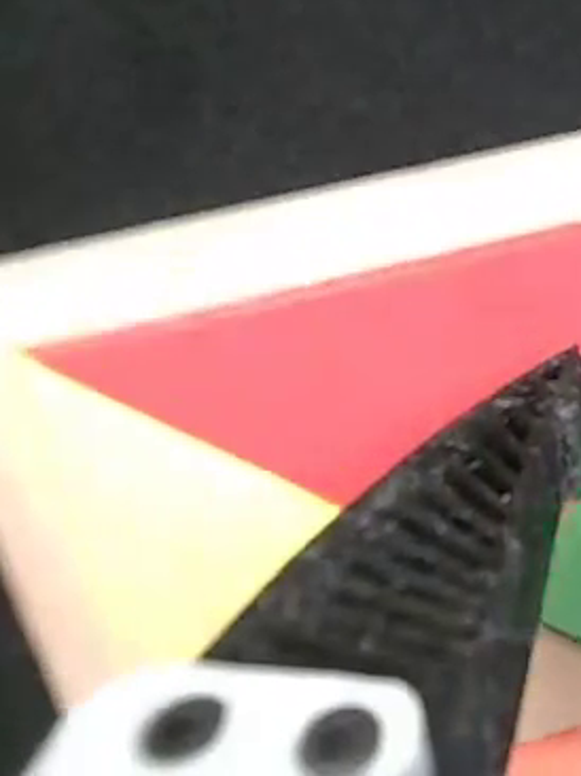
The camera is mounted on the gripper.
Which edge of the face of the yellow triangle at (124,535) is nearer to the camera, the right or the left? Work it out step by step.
Normal (right, down, forward): (-0.12, 0.37, -0.92)
Result: the right edge
